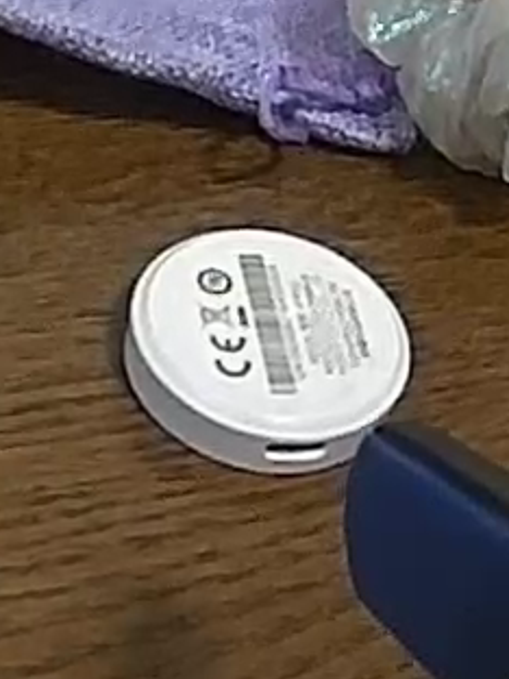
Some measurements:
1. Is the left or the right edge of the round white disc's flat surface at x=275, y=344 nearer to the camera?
left
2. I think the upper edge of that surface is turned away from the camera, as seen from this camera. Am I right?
yep
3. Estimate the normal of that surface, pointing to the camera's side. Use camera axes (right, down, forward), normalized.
(0.24, -0.67, -0.70)
